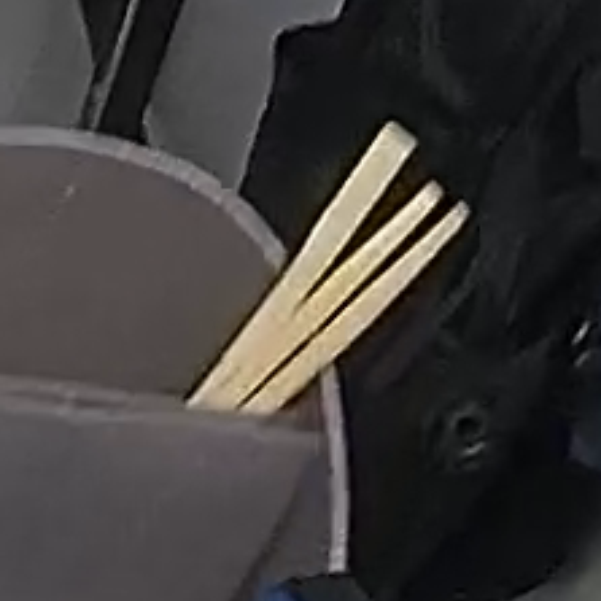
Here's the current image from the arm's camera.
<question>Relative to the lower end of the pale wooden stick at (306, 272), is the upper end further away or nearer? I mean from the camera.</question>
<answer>Nearer.</answer>
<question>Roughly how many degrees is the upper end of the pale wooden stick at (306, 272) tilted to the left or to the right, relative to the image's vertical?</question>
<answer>To the right by 35 degrees.</answer>
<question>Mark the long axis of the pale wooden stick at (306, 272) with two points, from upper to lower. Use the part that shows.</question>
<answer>(403, 128) and (204, 414)</answer>
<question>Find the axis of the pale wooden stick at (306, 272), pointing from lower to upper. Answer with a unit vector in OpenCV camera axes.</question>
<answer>[0.57, -0.78, -0.25]</answer>
